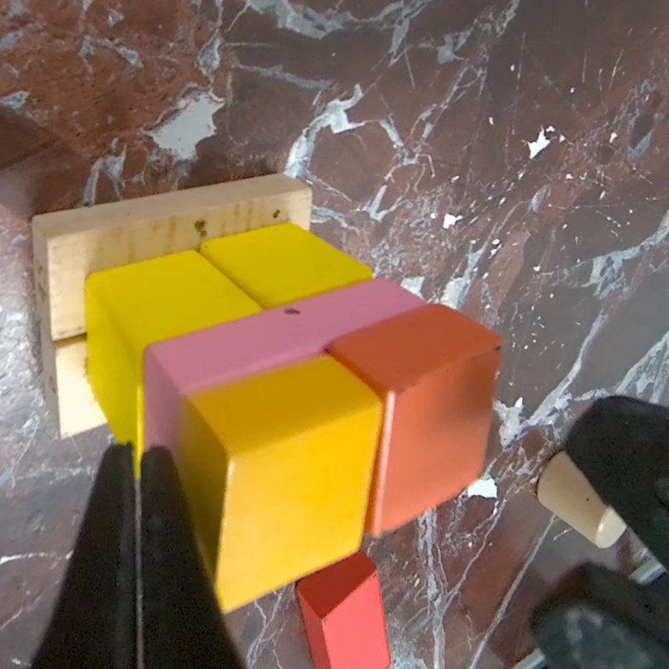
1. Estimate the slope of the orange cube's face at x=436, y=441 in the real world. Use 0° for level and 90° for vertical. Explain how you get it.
Normal (right, down, forward): (0.66, 0.44, -0.61)
Up: (0.65, 0.46, -0.60)
Result: 2°.
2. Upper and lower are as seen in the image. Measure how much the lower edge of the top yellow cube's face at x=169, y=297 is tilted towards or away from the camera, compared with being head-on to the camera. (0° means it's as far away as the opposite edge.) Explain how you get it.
Normal (right, down, forward): (0.10, -0.83, -0.55)
Result: Towards the camera by 59°.
